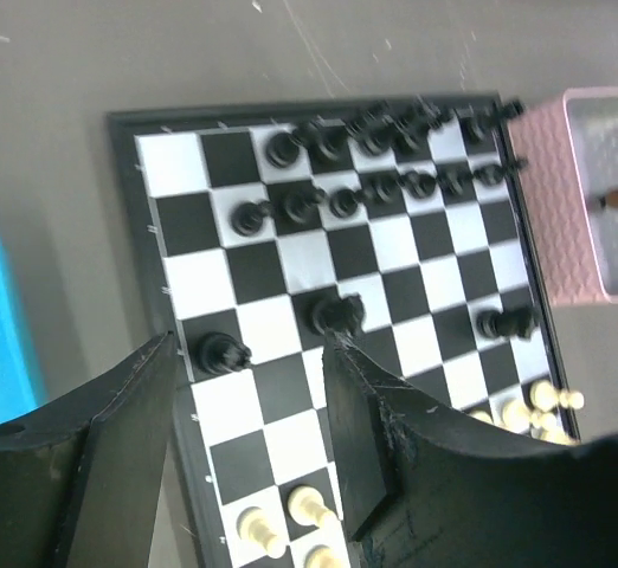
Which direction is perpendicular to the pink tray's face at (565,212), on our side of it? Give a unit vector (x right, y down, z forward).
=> (-0.85, 0.16, -0.50)
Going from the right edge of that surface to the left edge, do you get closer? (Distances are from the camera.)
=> no
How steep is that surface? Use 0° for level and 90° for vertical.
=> 90 degrees
